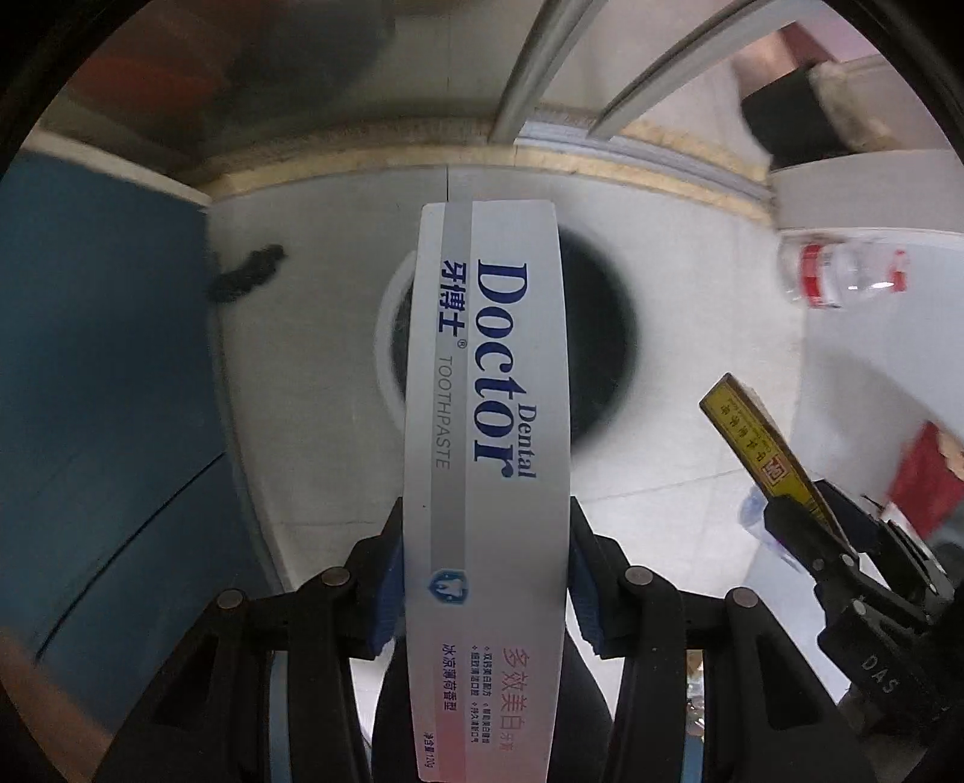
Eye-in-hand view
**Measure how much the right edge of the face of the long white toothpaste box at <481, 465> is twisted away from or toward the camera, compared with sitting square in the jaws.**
1 deg away from the camera

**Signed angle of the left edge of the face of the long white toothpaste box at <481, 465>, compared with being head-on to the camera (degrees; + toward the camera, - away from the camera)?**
1

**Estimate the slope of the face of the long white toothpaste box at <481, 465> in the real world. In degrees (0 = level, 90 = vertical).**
28 deg

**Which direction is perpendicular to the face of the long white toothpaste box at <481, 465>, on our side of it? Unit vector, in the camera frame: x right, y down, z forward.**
(0.01, -0.24, -0.97)

